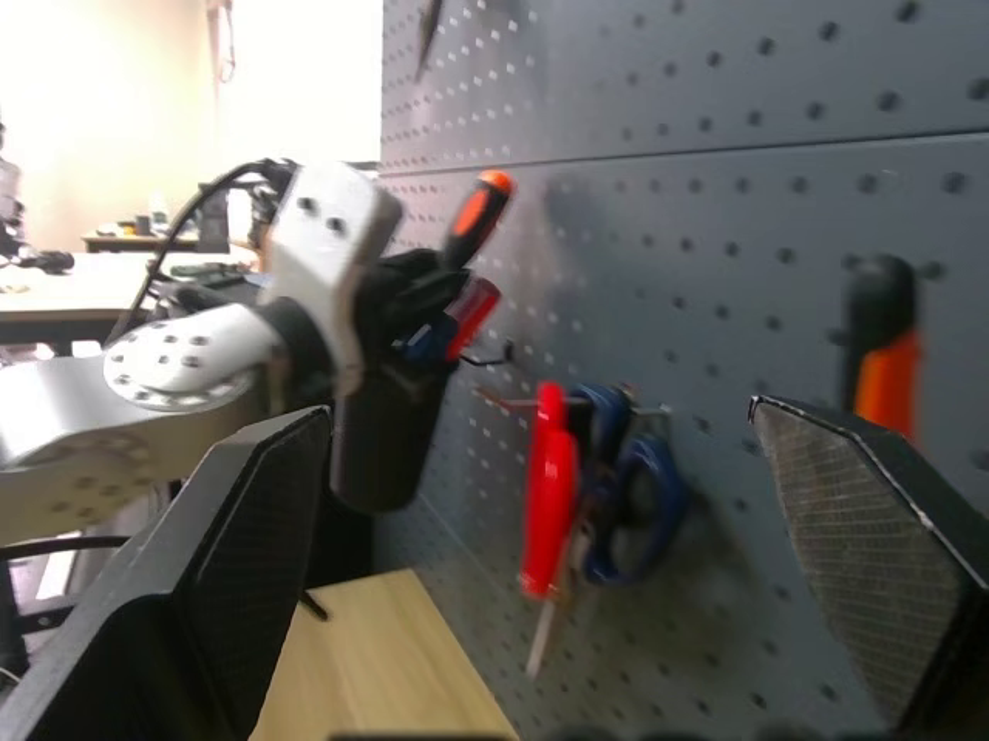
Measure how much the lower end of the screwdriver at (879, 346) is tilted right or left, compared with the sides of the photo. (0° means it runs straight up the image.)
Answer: 1 degree left
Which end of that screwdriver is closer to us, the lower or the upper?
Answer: Upper
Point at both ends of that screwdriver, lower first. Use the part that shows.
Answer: (878, 437) and (881, 255)
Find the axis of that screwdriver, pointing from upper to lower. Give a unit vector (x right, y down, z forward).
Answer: (0.21, 0.91, 0.35)
